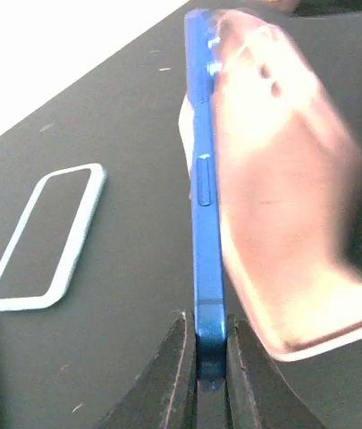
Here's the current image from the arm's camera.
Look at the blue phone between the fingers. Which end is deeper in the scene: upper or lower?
Upper.

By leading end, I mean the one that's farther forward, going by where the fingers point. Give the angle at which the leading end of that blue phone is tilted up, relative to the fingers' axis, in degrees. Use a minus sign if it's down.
33

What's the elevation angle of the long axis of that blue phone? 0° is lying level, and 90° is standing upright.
6°.

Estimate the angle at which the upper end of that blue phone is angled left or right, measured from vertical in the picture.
Left by 1°.

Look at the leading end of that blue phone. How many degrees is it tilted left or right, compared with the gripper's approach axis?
Left by 2°.

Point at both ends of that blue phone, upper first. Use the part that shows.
(200, 10) and (209, 381)

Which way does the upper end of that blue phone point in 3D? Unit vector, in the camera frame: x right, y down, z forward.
(0.02, -0.85, 0.53)

